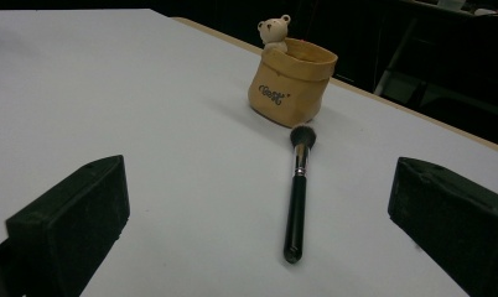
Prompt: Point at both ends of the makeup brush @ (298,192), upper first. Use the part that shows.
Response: (303,125) and (292,263)

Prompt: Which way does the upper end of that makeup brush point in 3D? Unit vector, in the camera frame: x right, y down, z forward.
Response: x=0.20, y=-0.56, z=0.80

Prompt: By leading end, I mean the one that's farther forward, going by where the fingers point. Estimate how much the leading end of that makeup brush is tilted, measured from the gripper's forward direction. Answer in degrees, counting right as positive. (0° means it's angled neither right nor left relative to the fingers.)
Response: 15

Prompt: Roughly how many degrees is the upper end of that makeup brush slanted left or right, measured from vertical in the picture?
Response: right by 5°

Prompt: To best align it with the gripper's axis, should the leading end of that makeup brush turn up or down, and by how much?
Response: turn it down by 17°

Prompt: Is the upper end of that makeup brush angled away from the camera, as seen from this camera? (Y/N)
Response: Y

